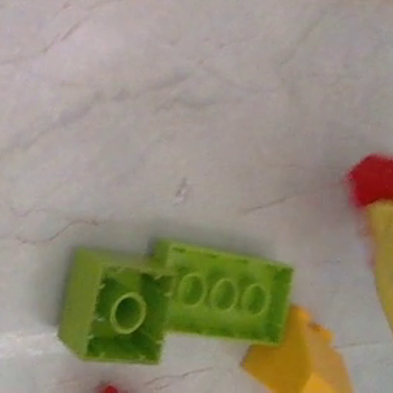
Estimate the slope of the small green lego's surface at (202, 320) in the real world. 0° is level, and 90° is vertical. 2 degrees
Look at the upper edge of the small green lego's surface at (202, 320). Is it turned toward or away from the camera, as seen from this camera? toward
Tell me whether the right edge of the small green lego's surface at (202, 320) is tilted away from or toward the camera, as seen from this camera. away
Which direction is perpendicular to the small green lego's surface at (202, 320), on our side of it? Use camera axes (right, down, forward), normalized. [0.59, 0.21, -0.78]
